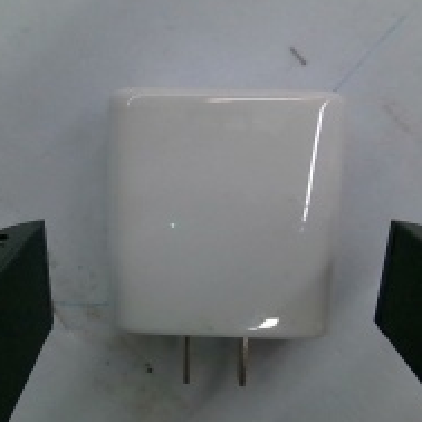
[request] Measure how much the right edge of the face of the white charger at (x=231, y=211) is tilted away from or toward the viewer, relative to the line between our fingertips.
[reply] 3 deg toward
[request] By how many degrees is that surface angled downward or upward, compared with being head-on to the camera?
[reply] 4 deg down
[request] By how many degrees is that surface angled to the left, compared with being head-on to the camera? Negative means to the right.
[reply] -4
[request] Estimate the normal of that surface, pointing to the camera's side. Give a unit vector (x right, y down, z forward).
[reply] (0.03, 0.07, -1.00)
